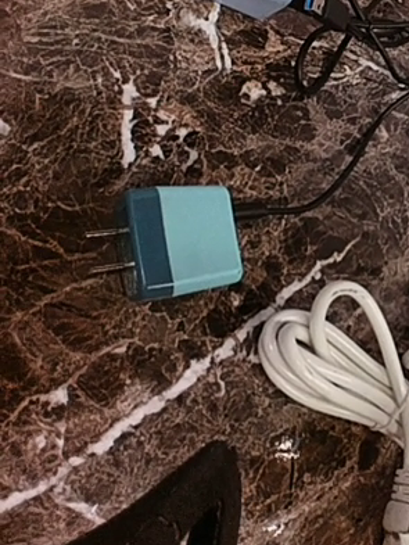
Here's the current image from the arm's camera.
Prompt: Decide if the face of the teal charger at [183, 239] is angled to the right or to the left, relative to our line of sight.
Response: right

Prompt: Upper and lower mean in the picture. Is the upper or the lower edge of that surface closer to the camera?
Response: lower

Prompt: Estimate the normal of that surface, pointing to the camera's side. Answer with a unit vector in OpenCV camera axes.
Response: (0.42, -0.14, -0.90)

